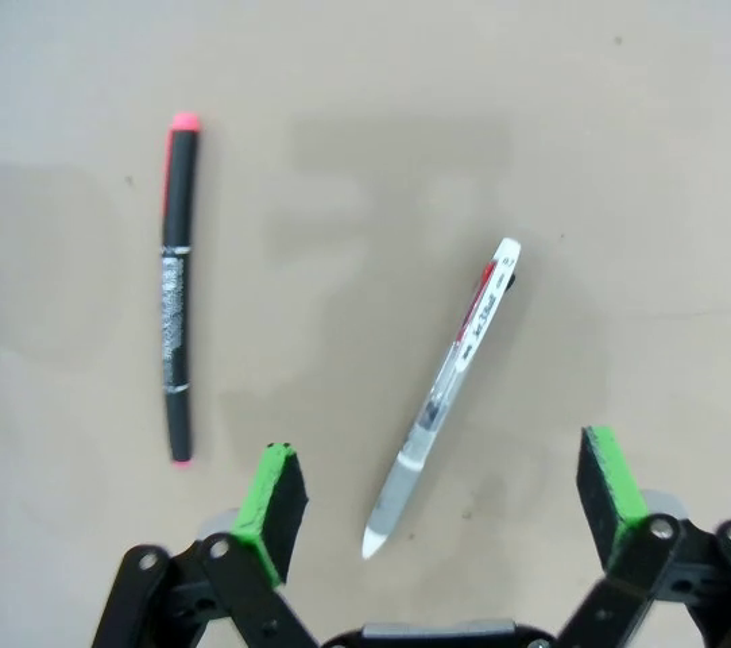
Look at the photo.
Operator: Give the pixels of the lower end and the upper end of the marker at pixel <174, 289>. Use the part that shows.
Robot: <183, 466> and <187, 113>
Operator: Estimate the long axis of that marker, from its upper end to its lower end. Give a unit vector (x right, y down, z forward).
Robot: [-0.08, 0.97, 0.22]
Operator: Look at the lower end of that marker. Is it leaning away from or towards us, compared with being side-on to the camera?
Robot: Away.
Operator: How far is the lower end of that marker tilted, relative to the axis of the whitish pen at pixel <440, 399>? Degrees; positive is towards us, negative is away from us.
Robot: 9
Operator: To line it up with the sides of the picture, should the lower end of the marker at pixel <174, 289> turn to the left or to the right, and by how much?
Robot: Turn it 1° right.
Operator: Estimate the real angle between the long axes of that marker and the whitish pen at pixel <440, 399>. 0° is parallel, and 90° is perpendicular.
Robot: 17°.
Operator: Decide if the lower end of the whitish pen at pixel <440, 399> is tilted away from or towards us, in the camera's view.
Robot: Away.
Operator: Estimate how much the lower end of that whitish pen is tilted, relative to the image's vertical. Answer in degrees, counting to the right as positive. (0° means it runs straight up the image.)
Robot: -25
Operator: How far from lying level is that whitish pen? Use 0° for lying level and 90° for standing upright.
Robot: 3°.
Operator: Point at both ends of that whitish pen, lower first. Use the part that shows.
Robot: <364, 558> and <513, 240>
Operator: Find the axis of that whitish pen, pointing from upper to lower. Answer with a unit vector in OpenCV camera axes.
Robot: [-0.36, 0.90, 0.26]
